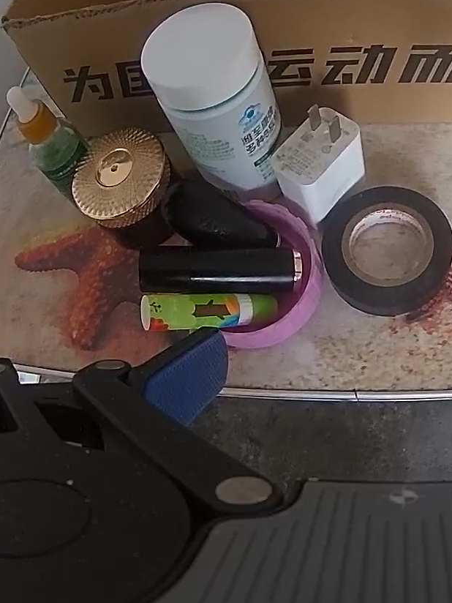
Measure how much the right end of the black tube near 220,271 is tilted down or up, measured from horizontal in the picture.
0°
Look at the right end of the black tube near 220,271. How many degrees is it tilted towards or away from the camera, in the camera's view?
4° away from the camera
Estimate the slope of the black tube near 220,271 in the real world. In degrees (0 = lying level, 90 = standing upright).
21°
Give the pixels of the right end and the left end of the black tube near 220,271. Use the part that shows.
301,271 and 139,270
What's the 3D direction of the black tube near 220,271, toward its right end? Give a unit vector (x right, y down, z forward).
(1.00, -0.02, 0.08)
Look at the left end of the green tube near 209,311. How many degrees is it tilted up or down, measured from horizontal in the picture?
2° down
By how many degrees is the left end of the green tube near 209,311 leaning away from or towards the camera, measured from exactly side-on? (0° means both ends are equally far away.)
22° towards the camera
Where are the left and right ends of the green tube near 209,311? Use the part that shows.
140,313 and 277,308
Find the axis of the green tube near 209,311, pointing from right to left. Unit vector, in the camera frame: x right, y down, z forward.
(-0.92, 0.04, -0.40)
